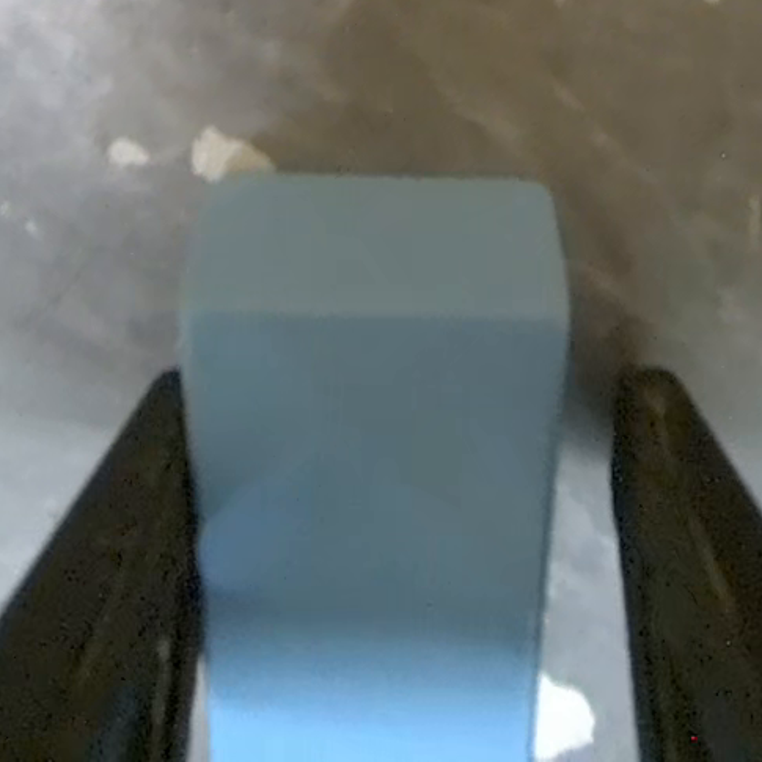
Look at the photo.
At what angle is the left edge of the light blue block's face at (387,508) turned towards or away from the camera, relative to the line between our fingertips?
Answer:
0°
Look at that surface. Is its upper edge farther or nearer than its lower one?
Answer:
Nearer
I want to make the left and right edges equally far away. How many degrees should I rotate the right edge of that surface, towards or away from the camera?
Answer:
Turn it away from the camera by 1°
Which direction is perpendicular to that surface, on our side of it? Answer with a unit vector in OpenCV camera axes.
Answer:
[-0.02, 0.63, -0.77]
